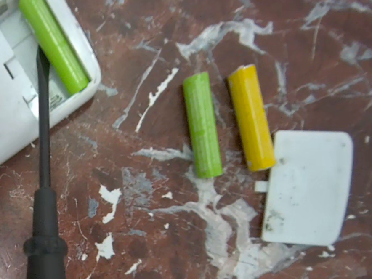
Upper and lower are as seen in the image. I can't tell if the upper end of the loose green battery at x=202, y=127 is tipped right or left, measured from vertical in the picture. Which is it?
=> left
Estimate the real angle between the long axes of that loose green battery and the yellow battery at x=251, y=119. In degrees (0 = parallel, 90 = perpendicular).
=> 6 deg
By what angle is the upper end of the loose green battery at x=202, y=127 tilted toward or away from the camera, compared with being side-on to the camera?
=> 4 deg away from the camera
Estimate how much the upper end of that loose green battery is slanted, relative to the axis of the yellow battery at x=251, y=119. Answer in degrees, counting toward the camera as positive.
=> -3
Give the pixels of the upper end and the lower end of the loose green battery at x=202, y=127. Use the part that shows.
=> x=194, y=74 and x=209, y=178
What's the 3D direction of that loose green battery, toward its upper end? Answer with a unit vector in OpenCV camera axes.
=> (-0.20, -0.98, 0.05)
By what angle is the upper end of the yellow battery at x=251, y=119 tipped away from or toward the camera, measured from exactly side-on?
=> 0 deg
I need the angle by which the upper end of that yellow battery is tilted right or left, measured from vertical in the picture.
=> 13 deg left
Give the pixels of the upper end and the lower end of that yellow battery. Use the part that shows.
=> x=239, y=67 and x=263, y=170
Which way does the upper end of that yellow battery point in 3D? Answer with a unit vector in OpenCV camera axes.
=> (-0.29, -0.96, 0.01)
